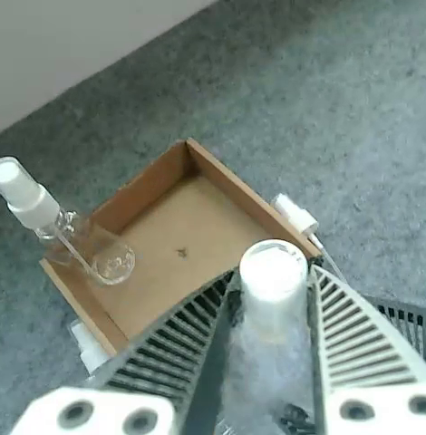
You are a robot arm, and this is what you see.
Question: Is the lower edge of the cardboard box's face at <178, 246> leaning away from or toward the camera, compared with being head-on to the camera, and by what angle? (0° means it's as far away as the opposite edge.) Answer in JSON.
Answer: {"direction": "toward", "degrees": 20}

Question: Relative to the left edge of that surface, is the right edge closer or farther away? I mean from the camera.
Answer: closer

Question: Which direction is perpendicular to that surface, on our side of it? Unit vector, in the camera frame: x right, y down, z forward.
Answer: x=-0.18, y=-0.40, z=-0.90

